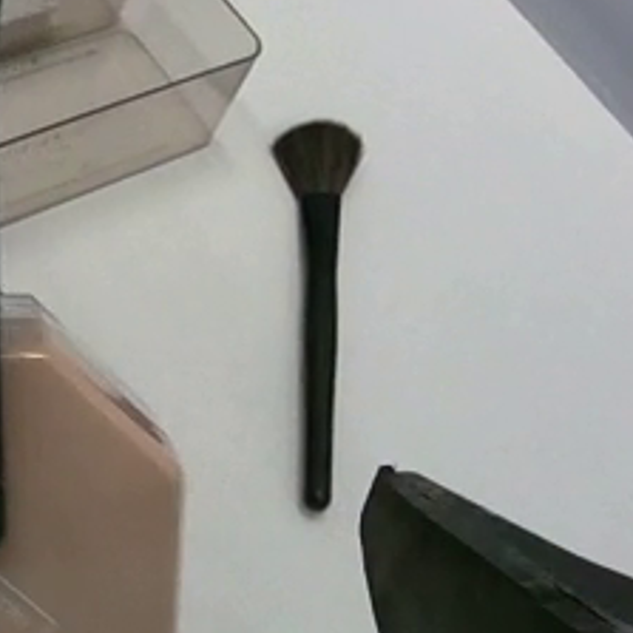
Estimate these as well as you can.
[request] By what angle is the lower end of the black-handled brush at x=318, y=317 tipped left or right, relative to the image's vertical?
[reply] 0°
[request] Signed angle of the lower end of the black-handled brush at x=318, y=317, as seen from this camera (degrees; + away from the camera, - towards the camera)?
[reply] -34
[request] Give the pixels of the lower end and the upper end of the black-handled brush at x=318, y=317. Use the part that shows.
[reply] x=318, y=512 and x=318, y=121
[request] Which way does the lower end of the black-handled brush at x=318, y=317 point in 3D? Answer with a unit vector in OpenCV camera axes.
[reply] x=0.00, y=0.84, z=-0.55
